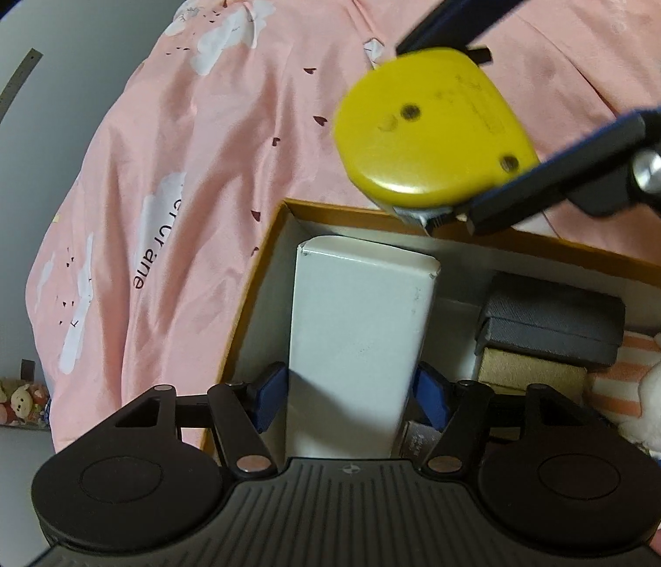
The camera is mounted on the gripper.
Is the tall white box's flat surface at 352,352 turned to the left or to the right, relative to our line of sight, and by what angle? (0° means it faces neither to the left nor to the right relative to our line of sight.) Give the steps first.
Normal (right, down, forward): (-0.34, 0.19, -0.92)
Result: Left by 18°

